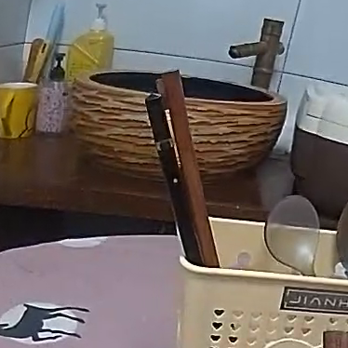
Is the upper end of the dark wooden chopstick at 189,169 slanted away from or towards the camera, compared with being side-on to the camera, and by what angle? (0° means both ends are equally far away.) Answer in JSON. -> {"direction": "towards", "degrees": 16}
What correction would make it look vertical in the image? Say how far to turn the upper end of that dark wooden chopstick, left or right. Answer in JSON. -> {"turn": "right", "degrees": 12}
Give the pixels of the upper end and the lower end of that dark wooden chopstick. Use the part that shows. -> 169,71 and 212,267
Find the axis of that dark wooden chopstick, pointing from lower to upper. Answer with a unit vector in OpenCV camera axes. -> (-0.23, -0.93, -0.27)
